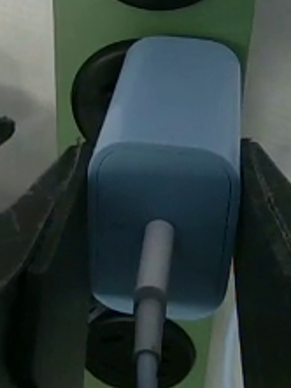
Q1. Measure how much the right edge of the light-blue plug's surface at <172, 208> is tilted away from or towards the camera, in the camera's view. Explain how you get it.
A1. Normal (right, down, forward): [-0.17, 0.54, -0.83]
Result: 9° towards the camera

